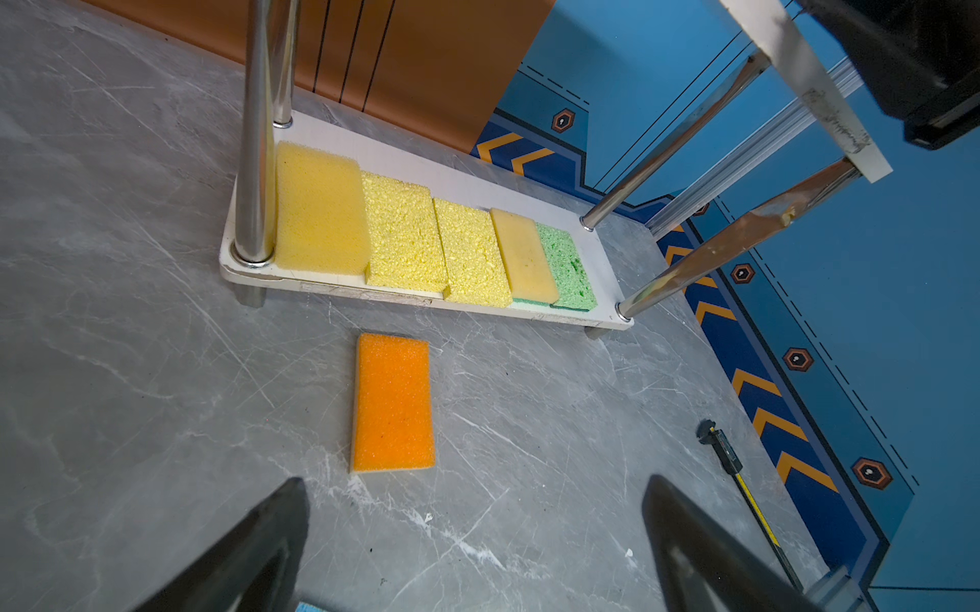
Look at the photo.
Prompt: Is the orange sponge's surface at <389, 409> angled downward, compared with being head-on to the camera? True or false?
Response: false

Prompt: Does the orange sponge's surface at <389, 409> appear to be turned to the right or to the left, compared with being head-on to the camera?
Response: to the right

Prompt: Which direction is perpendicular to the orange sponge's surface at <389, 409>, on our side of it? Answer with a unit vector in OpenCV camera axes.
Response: (0.53, -0.49, -0.69)

